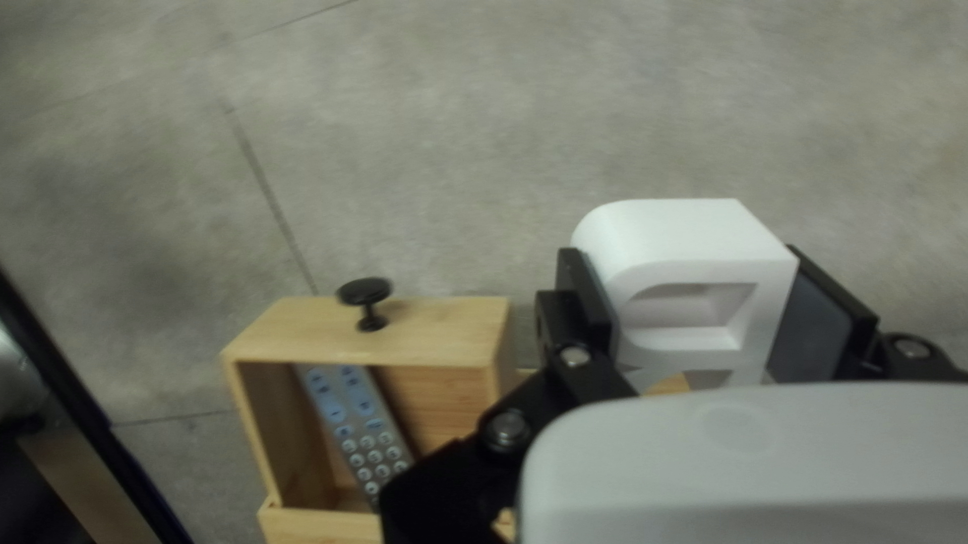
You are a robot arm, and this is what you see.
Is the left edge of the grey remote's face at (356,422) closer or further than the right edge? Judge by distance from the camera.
Further

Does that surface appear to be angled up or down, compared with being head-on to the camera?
Down

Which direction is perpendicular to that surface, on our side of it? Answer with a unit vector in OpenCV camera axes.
[-0.18, 0.32, -0.93]

